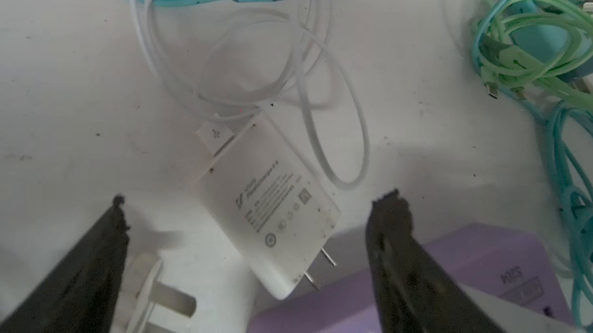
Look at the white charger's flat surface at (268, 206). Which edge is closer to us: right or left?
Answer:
left
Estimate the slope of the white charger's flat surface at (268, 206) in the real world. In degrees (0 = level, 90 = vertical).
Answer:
1 deg
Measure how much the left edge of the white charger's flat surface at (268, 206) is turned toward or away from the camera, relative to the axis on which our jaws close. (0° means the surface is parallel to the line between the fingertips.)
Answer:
toward by 17 deg
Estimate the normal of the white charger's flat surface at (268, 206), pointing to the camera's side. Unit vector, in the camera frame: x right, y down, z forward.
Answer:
(0.43, -0.01, -0.90)
